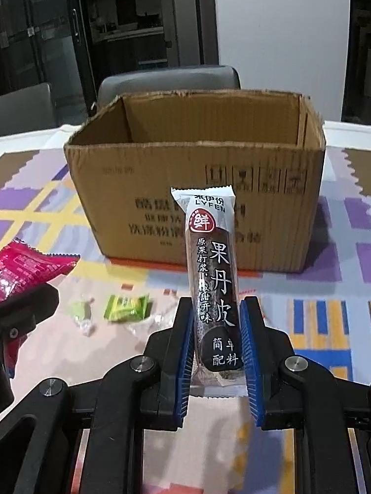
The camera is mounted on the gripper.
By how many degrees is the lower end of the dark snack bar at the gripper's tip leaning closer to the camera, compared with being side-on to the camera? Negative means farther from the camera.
29
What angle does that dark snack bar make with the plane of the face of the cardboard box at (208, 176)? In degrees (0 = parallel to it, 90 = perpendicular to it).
74 degrees
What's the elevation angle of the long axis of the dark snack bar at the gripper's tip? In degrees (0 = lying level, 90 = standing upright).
12 degrees
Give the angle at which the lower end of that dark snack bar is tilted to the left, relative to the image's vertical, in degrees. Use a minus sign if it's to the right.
-4
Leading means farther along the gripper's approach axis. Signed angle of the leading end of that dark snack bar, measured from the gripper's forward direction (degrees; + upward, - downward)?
39
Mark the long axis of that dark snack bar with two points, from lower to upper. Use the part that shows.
(220, 371) and (208, 186)
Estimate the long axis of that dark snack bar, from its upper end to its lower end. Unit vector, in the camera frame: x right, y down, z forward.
x=0.01, y=0.84, z=-0.54
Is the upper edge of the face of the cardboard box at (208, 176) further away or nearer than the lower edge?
Nearer
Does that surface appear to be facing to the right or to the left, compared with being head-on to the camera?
Left
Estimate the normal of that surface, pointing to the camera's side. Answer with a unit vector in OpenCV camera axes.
x=-0.22, y=0.72, z=-0.65
